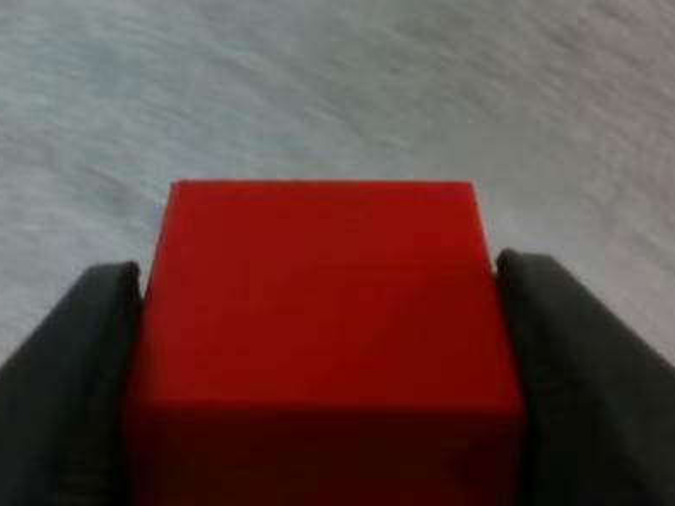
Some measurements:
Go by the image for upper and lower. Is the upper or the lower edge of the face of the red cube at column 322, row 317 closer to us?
the lower edge
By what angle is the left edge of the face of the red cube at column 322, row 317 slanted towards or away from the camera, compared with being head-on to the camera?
1° towards the camera
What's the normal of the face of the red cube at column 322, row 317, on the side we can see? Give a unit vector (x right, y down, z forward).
x=0.02, y=-0.79, z=-0.61
